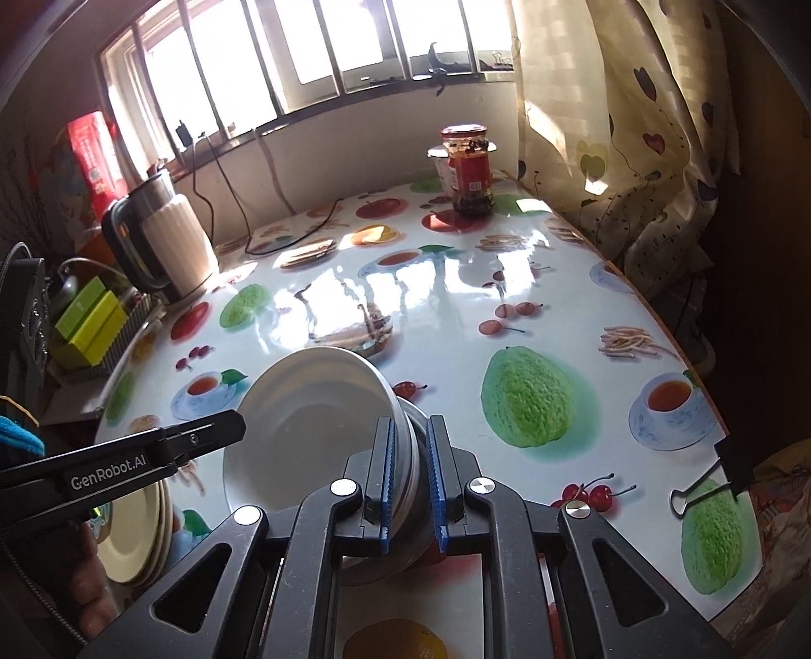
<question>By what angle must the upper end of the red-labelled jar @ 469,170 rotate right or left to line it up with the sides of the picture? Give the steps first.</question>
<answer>Ends: upper 463,124; lower 474,216
Result: turn it right by 7 deg</answer>
